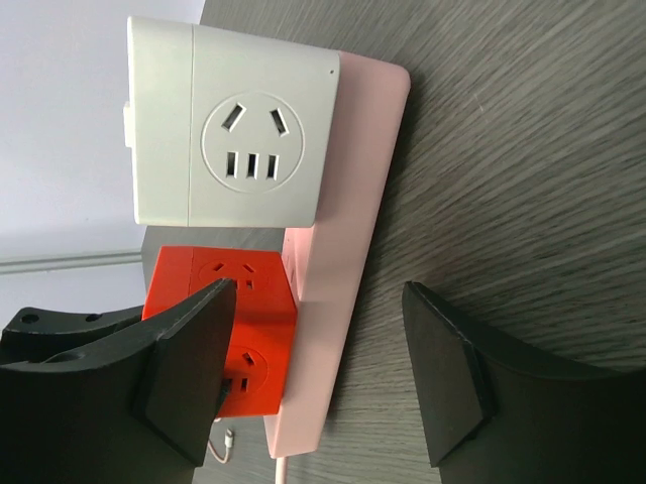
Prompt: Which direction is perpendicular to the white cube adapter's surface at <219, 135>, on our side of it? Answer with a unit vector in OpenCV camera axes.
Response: x=0.19, y=0.45, z=-0.87

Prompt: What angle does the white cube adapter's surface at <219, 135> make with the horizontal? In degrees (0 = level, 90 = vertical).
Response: 71 degrees

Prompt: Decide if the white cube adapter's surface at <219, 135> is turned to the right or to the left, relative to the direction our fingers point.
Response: right

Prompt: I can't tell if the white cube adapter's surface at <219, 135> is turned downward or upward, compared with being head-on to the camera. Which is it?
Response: down

